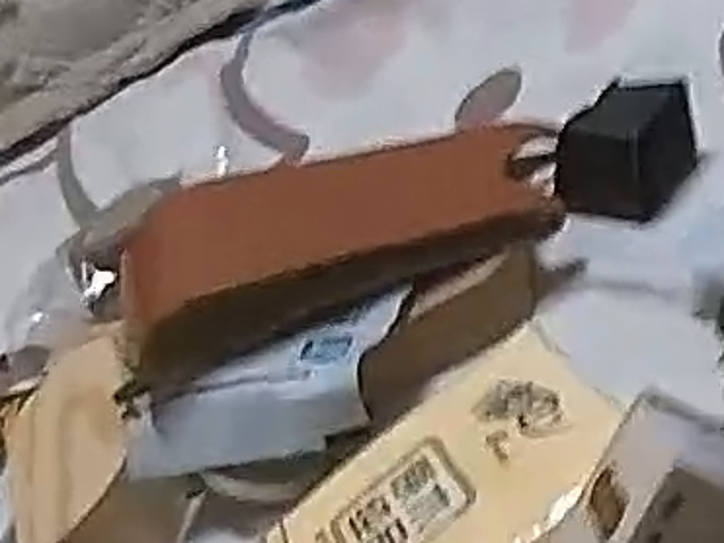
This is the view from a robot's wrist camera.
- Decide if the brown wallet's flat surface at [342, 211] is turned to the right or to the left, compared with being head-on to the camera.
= Left.
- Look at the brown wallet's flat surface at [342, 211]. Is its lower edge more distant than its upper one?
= No.
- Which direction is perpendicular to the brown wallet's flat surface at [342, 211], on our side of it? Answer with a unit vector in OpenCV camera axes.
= x=-0.20, y=-0.81, z=-0.54
